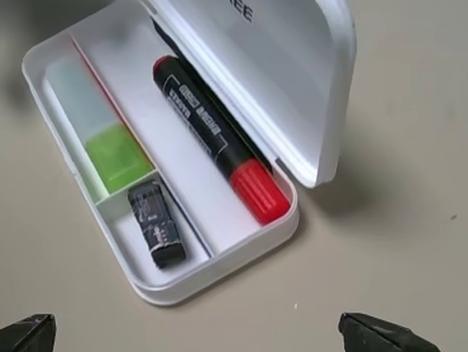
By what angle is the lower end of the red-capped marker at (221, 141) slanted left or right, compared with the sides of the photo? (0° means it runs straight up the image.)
right by 35 deg
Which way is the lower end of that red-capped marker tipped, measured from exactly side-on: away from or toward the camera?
toward
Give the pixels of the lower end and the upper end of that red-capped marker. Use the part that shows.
(276, 221) and (161, 57)
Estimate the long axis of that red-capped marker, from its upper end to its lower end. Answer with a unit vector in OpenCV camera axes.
x=0.48, y=0.68, z=-0.56
